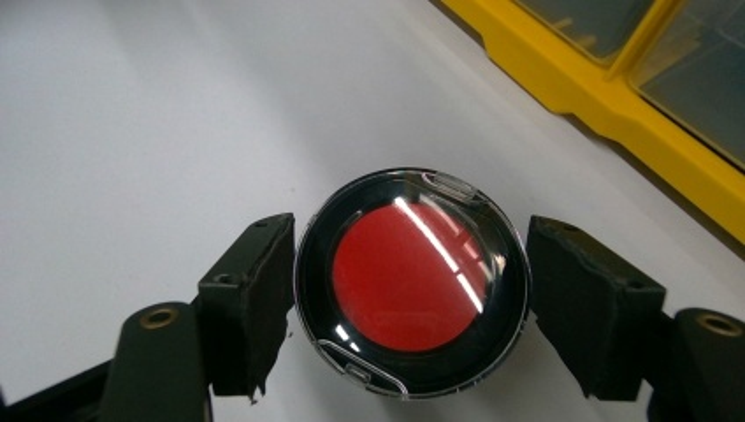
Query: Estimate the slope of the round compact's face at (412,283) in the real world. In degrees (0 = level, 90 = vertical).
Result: 7°
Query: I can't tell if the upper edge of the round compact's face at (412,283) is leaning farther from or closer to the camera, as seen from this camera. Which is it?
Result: farther from the camera
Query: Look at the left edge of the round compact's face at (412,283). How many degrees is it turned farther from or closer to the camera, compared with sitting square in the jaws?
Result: farther from the camera by 2°
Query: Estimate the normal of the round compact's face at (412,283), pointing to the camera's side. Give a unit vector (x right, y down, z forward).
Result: x=-0.03, y=-0.38, z=-0.92
